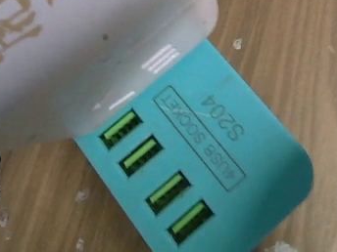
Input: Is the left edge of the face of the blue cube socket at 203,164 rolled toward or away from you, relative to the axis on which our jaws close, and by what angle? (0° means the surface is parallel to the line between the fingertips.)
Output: 5 degrees away
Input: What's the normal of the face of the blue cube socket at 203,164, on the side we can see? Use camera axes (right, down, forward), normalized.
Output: [-0.11, 0.04, -0.99]
